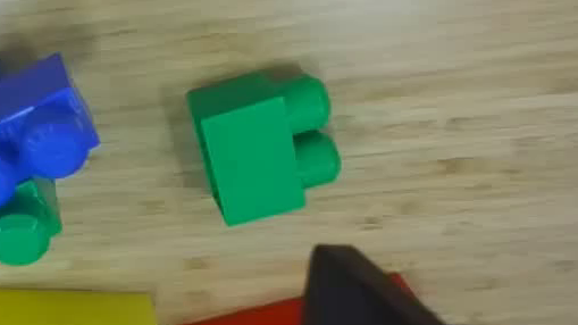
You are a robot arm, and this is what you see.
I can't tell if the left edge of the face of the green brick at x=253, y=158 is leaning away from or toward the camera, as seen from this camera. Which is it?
toward
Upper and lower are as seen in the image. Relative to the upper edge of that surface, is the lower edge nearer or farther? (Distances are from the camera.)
farther
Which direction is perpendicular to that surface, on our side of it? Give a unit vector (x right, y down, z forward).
(0.30, 0.47, -0.83)
